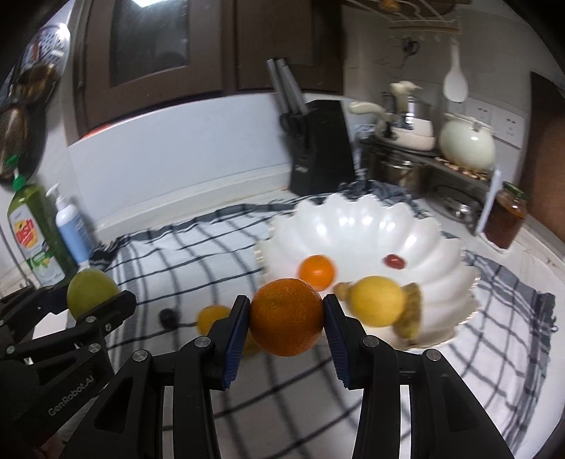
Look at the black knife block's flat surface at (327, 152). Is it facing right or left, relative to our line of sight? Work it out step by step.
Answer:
Normal (right, down, forward): [0.47, 0.47, -0.74]
Result: right
